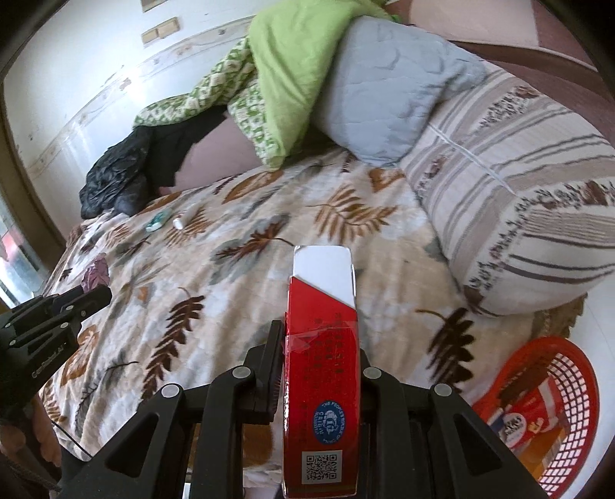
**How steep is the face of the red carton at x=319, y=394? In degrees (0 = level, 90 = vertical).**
23 degrees

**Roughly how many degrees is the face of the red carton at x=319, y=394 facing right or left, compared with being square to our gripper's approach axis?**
left by 3 degrees

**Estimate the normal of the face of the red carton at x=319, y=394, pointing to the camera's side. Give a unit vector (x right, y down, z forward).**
x=-0.02, y=-0.47, z=-0.88

